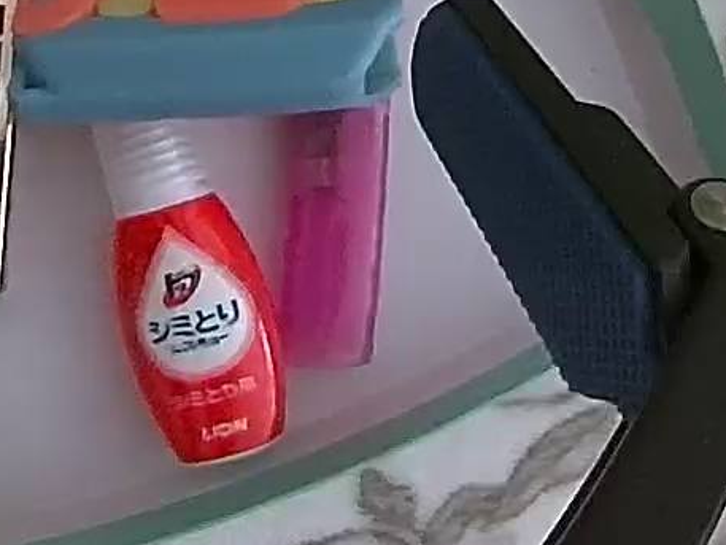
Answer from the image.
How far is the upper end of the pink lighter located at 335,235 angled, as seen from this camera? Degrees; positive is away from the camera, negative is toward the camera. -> -1
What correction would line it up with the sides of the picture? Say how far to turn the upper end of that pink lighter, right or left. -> Turn it 4 degrees left
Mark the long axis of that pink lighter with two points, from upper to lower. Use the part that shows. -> 342,100 and 322,367
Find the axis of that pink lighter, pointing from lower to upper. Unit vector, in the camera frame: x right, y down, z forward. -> [0.03, -1.00, -0.06]
